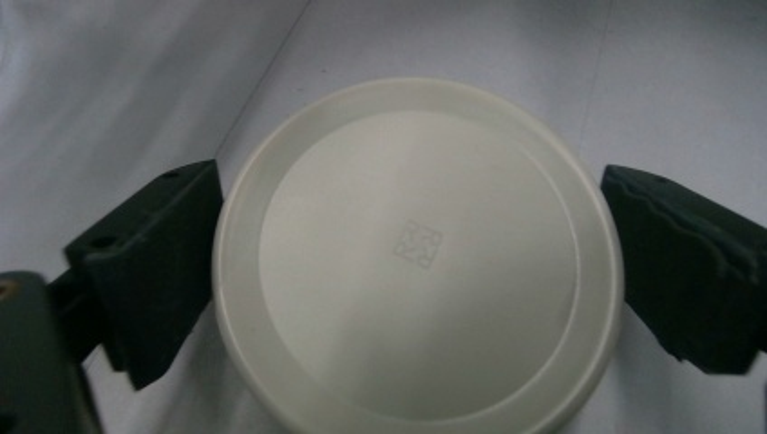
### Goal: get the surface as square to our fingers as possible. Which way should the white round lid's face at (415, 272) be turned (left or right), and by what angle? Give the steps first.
Normal (right, down, forward): [-0.01, -0.36, -0.93]
Fingers: [0.00, -0.30, 0.95]
Result: turn it right by 1 degree

